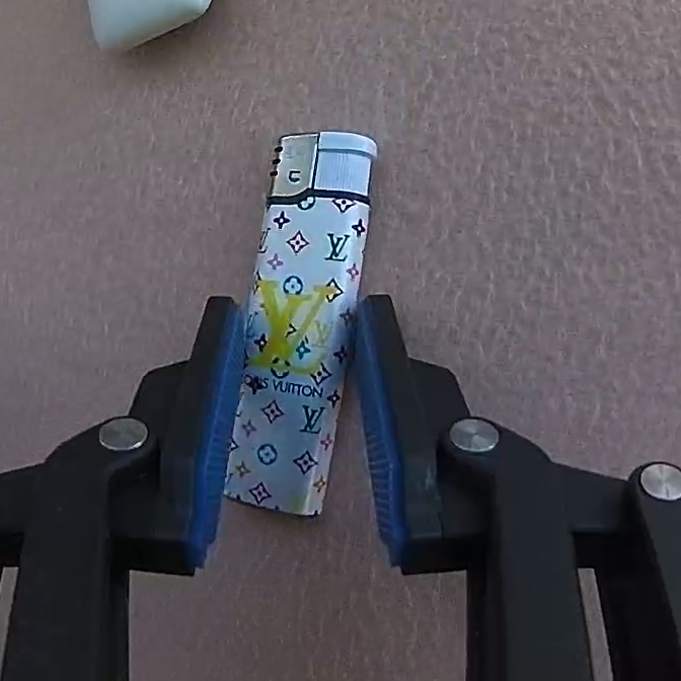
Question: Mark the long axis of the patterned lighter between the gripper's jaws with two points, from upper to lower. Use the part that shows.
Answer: (324, 129) and (272, 513)

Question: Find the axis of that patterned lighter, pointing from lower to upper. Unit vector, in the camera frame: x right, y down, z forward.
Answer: (0.12, -0.99, -0.02)

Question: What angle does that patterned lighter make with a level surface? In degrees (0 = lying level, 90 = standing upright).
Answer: 1 deg

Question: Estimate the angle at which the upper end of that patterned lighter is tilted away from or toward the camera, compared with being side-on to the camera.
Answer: 0 deg

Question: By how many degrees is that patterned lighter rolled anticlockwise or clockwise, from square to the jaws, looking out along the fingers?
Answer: 9 deg clockwise

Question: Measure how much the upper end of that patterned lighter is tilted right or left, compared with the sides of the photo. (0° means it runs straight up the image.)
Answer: 8 deg right

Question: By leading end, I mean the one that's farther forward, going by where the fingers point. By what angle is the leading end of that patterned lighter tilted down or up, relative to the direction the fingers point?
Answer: 60 deg up

